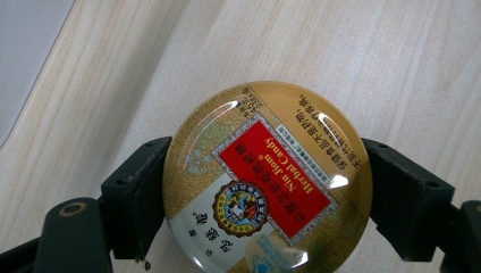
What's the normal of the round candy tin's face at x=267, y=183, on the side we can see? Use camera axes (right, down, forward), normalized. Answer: x=0.00, y=-0.08, z=-1.00
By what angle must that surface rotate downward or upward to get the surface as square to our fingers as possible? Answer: Turn it 22° downward
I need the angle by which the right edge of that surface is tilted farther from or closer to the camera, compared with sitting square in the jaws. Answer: 0°
